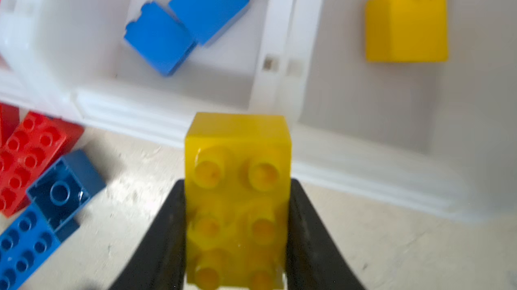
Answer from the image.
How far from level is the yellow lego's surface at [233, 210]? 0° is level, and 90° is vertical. 8°.
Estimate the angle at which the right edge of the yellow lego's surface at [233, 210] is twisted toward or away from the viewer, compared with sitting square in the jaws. Toward the viewer by 1°.
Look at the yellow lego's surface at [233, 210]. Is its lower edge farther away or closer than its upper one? Farther away.
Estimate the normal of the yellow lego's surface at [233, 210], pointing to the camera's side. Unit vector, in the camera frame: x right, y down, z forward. (0.06, 0.39, -0.92)
